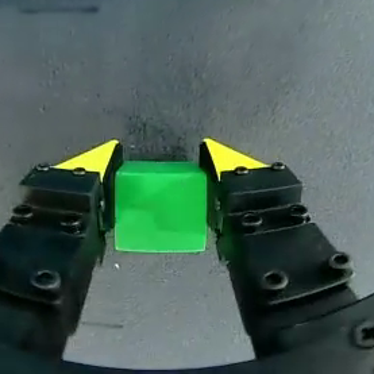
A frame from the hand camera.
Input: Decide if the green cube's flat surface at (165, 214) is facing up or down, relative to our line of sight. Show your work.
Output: Normal (right, down, forward): [0.10, 0.19, -0.98]
Result: Down.
